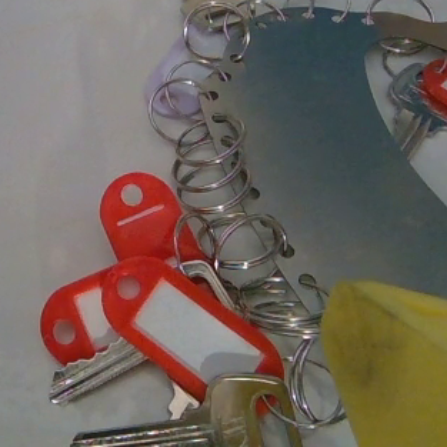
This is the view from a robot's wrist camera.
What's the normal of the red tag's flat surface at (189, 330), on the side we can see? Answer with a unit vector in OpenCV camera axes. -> (0.15, -0.19, -0.97)
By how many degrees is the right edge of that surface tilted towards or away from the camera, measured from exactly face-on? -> Away from the camera by 5 deg.
